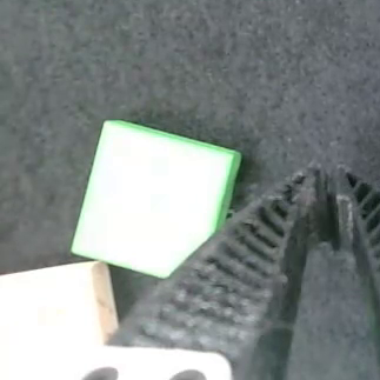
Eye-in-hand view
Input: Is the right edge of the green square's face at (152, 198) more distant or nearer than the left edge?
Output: nearer
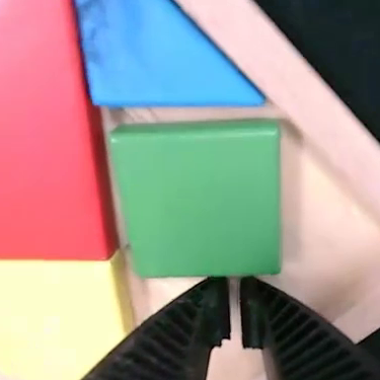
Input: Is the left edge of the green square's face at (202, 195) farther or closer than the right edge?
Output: farther
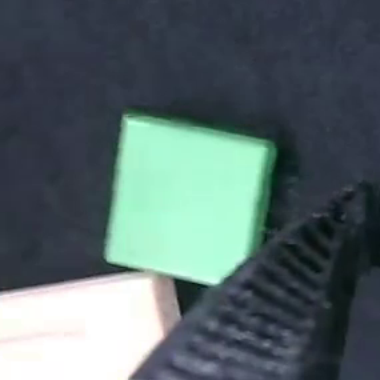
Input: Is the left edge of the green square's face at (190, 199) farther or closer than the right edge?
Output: farther
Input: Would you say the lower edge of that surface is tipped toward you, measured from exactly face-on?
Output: no
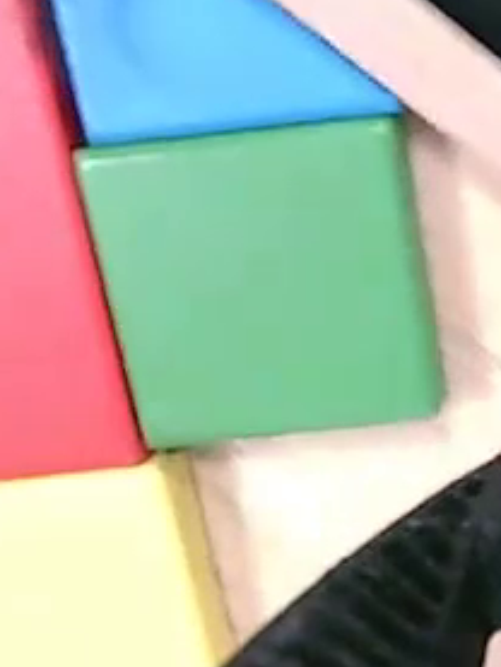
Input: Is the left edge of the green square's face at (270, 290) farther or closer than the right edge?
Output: farther
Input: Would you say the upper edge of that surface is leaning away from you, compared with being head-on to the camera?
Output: no
